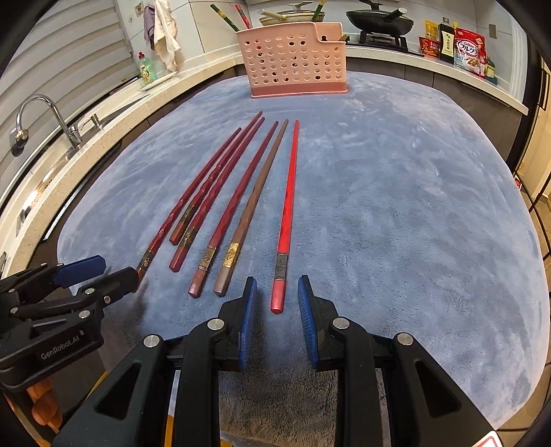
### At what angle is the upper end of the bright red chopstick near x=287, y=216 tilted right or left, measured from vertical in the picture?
6 degrees right

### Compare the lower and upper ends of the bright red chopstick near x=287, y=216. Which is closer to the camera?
The lower end

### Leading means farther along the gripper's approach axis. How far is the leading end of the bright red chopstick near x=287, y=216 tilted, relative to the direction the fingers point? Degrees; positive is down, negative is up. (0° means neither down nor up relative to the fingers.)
-40

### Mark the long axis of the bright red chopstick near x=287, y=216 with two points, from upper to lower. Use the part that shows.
x=297, y=120 and x=275, y=313

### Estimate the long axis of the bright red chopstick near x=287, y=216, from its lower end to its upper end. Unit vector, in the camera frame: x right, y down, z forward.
(0.12, -0.79, 0.60)

